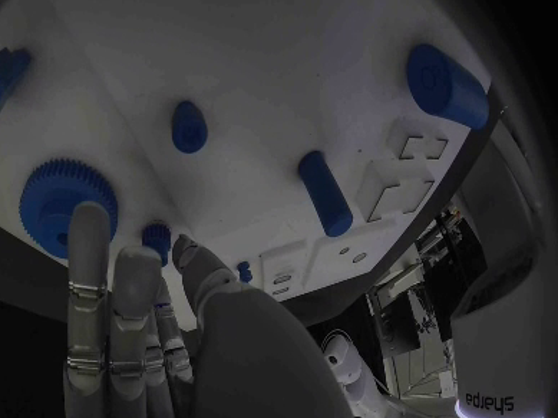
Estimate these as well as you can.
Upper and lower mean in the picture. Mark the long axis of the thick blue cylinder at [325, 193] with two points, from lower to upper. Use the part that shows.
[343, 233] and [305, 155]
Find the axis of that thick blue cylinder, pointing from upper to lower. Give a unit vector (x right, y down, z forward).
x=0.37, y=0.78, z=-0.51
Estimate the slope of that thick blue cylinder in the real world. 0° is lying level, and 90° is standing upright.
87°.
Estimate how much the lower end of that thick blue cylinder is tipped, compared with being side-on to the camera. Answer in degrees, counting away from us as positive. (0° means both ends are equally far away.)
-28
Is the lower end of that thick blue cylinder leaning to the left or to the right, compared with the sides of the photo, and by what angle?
26° to the right.
